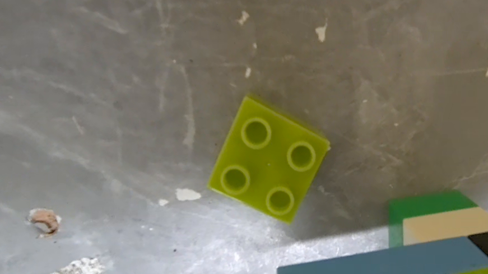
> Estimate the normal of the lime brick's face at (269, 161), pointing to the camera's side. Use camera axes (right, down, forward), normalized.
[-0.06, 0.12, -0.99]
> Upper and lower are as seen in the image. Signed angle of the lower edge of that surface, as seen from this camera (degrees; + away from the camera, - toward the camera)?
10
